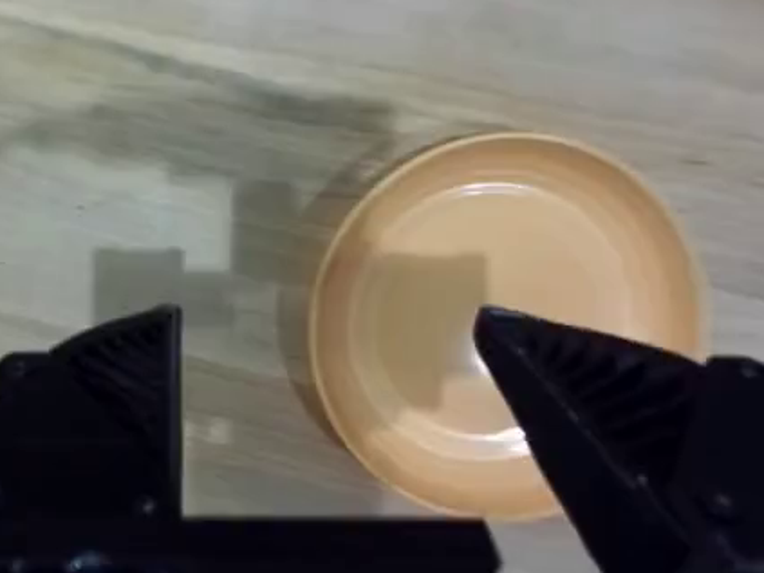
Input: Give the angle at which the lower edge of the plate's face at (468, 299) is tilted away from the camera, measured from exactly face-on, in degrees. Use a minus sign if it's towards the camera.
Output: 4
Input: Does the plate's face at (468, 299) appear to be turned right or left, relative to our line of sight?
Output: Right
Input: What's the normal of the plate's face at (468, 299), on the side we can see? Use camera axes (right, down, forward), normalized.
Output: [0.24, 0.05, -0.97]
